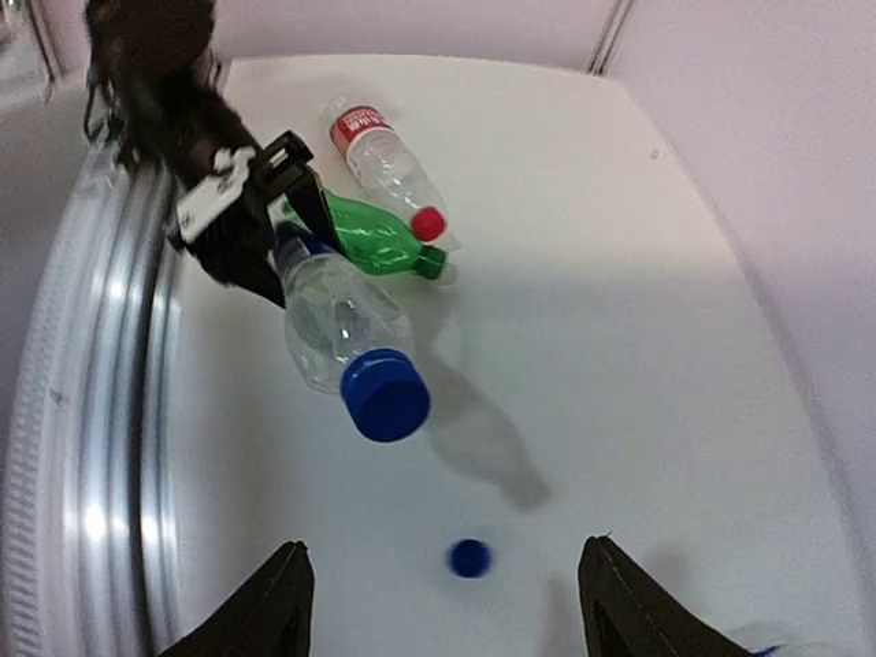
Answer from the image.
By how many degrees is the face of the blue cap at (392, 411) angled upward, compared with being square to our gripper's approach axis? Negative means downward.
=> -4
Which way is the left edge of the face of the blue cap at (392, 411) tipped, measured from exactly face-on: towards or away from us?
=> towards us
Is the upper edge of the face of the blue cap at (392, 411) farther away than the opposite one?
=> no
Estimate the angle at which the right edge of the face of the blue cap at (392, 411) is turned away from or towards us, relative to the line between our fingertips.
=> 22° away from us
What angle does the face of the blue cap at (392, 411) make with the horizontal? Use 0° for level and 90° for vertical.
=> 57°
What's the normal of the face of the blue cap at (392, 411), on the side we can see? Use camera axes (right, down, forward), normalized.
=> (0.37, 0.44, -0.82)
